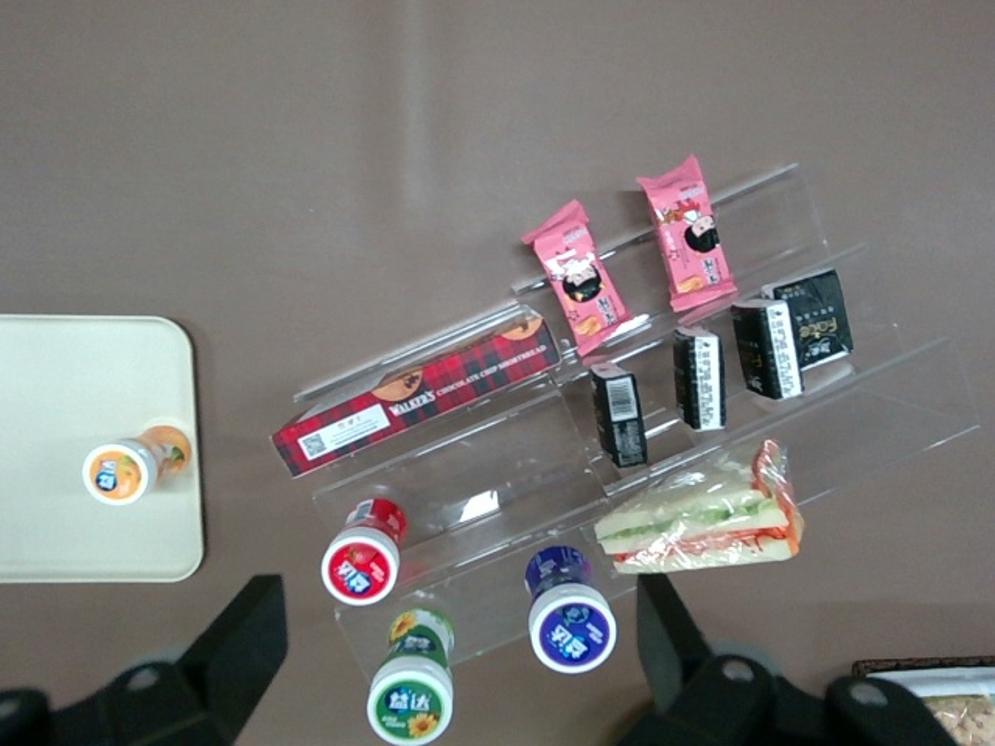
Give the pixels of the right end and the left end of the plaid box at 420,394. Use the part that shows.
552,337 and 279,455

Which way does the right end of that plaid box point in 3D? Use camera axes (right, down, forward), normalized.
x=0.92, y=-0.40, z=-0.05

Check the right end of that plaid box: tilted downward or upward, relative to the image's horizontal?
upward

